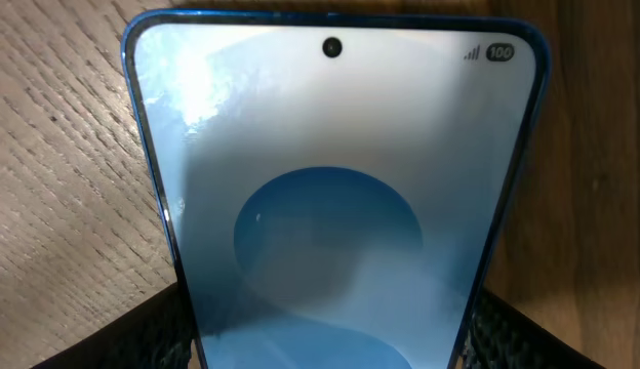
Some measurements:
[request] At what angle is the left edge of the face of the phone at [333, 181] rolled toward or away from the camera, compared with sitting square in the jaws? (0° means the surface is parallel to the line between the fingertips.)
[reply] 0°.
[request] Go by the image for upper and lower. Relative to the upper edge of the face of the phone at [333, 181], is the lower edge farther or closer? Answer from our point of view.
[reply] Farther.
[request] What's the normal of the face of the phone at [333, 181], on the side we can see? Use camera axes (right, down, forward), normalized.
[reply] (-0.03, 0.43, -0.90)
